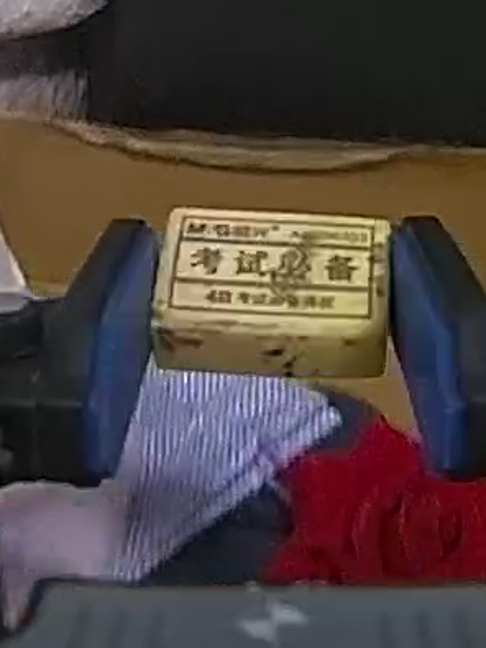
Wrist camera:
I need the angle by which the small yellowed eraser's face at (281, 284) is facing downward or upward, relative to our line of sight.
45° up
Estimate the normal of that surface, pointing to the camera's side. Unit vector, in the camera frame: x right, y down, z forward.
x=-0.09, y=-0.69, z=-0.72
